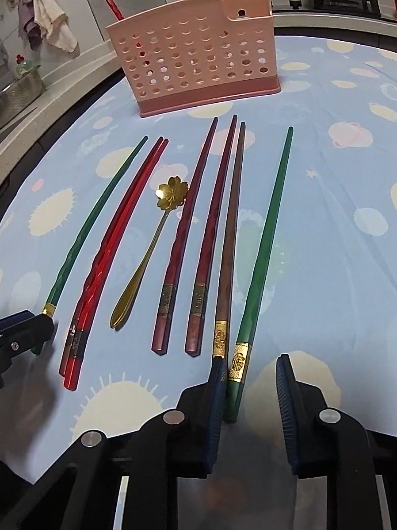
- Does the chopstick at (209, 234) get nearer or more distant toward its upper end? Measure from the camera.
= More distant.
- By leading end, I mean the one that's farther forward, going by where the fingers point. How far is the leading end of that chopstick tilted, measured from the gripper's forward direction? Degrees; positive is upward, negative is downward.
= 49
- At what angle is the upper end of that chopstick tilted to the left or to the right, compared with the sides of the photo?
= Right by 10°.
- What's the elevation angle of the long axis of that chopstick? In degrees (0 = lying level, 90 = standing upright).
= 1°.
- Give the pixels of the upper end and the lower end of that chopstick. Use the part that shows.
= (236, 115) and (191, 356)
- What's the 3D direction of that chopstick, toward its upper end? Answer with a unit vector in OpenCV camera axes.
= (0.15, -0.84, 0.52)
